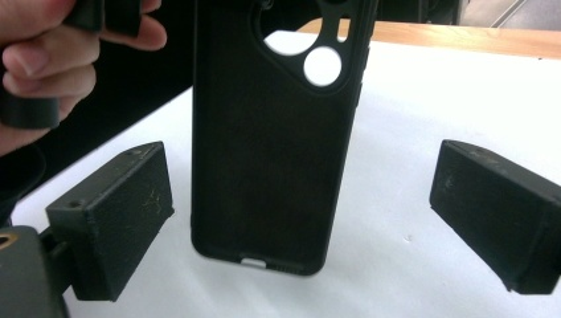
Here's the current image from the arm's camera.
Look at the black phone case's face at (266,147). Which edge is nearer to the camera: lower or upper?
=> upper
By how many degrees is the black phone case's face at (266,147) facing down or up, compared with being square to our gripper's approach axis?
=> 1° down
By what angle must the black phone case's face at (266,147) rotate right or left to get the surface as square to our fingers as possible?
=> turn it 8° right
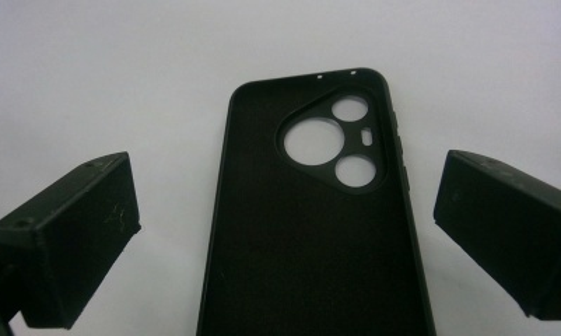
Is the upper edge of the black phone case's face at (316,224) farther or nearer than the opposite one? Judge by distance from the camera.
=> farther
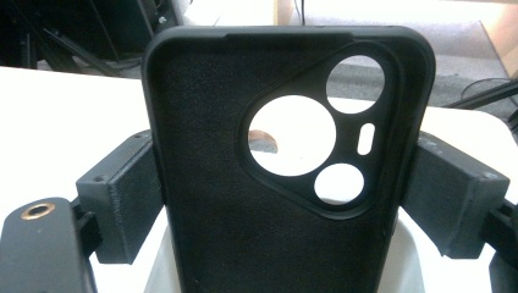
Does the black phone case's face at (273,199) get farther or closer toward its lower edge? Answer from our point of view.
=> farther
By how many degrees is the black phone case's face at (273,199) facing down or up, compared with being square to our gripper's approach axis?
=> 1° down
